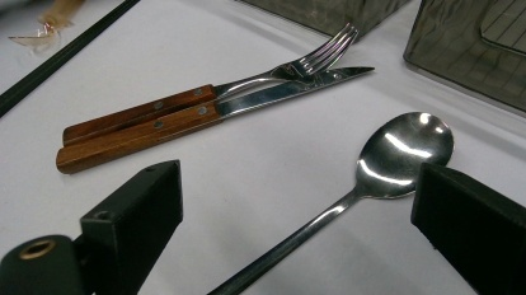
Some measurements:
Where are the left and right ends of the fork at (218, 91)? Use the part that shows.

(60, 138) and (361, 49)

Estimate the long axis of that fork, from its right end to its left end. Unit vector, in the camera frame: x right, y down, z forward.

x=-0.93, y=0.32, z=-0.17

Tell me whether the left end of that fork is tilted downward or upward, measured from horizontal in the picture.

down

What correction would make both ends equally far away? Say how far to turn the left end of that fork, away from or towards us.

turn it 6° away from us

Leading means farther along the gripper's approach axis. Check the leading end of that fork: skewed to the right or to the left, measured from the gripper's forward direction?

right

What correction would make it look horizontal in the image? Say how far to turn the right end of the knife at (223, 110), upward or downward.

turn it 18° down

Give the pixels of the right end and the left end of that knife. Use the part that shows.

(372, 64) and (55, 164)

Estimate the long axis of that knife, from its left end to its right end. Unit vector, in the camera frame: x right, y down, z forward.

x=0.94, y=-0.32, z=0.15

